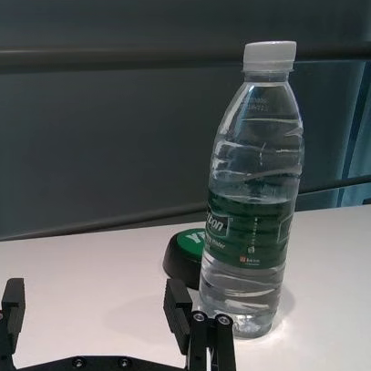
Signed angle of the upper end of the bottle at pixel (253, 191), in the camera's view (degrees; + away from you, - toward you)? -15
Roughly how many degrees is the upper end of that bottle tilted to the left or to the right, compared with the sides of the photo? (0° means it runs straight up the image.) 7 degrees to the right.
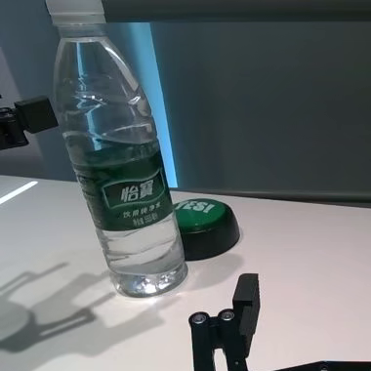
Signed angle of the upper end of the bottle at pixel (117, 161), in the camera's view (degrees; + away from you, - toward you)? -14
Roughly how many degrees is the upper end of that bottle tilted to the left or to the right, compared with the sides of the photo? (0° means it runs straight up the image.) 17 degrees to the left.
